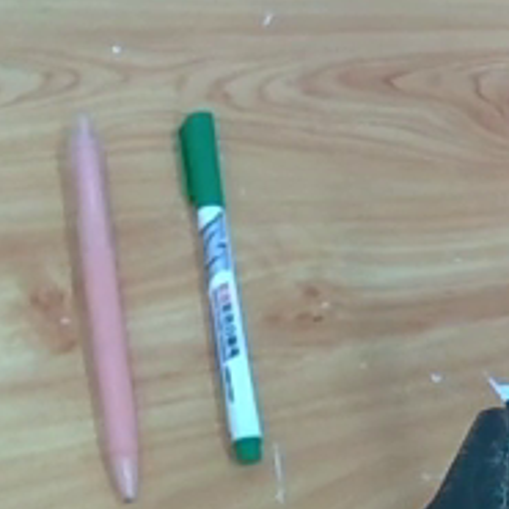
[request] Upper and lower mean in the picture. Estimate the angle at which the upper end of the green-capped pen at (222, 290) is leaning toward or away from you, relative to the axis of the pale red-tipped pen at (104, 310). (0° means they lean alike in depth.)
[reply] Away from me by 3°
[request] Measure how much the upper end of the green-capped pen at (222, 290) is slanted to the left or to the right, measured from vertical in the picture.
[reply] To the left by 10°
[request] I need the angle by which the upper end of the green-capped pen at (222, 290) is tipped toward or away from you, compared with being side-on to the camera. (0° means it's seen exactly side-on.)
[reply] Away from me by 25°
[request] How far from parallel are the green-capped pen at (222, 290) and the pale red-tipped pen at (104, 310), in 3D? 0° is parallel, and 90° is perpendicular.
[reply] 3°
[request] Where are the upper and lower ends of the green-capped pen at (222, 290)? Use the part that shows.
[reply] (192, 112) and (252, 463)
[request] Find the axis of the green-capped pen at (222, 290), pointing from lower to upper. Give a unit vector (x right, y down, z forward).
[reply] [-0.15, -0.88, 0.44]
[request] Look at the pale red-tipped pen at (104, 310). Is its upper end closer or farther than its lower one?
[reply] Farther
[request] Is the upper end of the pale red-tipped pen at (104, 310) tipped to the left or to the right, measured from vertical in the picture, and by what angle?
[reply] To the left by 7°
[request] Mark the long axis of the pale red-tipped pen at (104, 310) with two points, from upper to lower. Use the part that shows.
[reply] (81, 116) and (127, 500)
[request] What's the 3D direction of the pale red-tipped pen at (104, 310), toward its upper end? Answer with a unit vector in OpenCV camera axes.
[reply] [-0.14, -0.91, 0.39]
